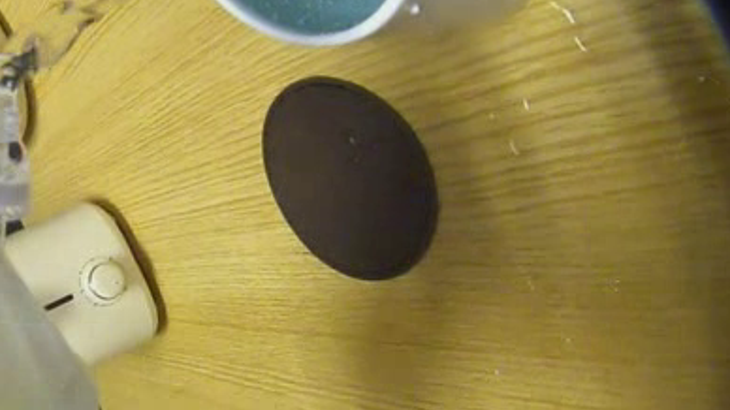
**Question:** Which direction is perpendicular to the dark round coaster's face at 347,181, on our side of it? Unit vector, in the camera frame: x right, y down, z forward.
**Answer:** [-0.55, 0.28, -0.79]

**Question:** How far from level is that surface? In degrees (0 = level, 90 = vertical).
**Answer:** 3°

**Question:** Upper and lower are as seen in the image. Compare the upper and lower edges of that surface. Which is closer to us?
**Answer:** upper

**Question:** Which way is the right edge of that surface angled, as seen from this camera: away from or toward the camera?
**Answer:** toward

